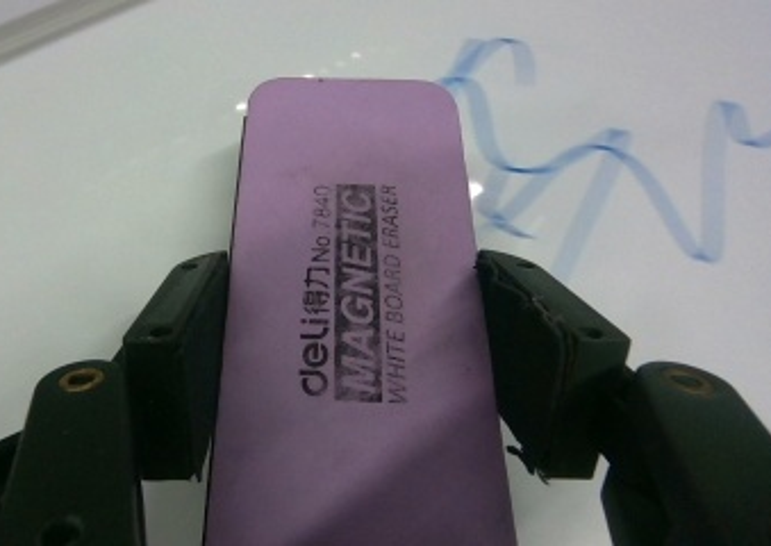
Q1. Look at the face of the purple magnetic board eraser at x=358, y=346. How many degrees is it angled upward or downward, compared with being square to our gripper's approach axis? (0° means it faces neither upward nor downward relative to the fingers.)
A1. up by 40 degrees

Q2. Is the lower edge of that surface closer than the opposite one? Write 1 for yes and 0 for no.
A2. 1

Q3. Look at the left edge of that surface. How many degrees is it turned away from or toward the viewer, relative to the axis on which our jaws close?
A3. 0 degrees

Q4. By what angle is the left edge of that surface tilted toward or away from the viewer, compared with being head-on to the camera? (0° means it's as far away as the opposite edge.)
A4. toward by 6 degrees

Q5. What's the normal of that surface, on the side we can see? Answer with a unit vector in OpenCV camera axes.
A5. [0.15, -0.38, -0.91]

